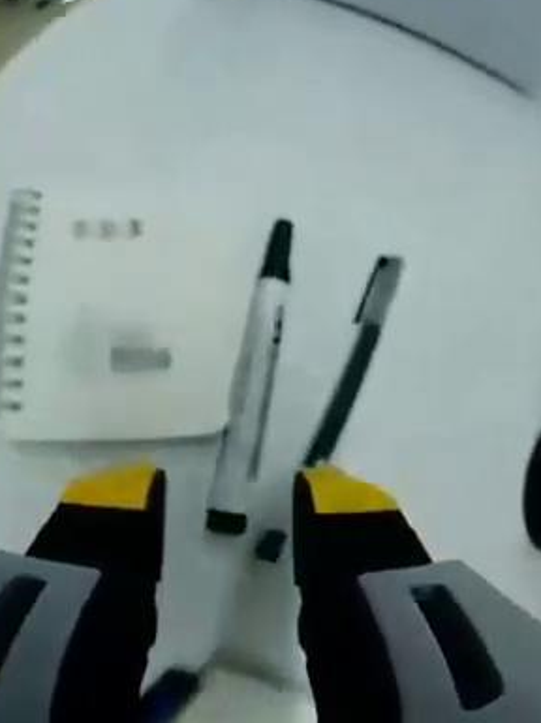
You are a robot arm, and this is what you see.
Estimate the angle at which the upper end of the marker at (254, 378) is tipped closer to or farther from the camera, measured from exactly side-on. 15 degrees farther from the camera
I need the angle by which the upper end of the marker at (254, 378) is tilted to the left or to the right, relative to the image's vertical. 11 degrees to the right
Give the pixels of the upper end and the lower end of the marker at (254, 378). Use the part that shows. (282, 219) and (222, 534)
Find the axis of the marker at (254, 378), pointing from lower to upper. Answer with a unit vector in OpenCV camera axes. x=0.16, y=-0.95, z=0.26
